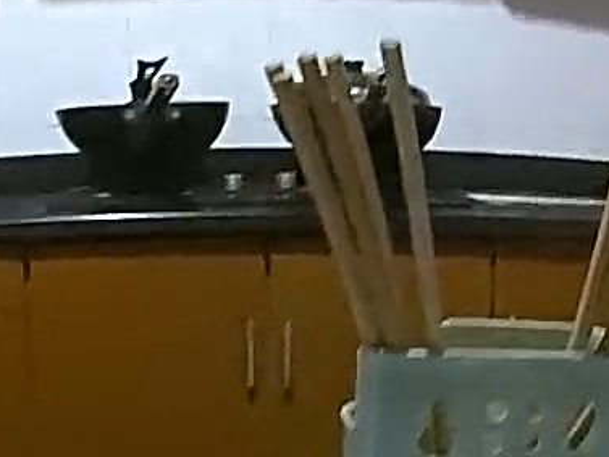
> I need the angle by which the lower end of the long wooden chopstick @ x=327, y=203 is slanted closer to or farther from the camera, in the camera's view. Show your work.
Ends: lower x=372, y=346; upper x=278, y=63
Axis, upper to lower (right, down, forward): (0.28, 0.85, 0.44)
Result: Farther from the camera by 26°.
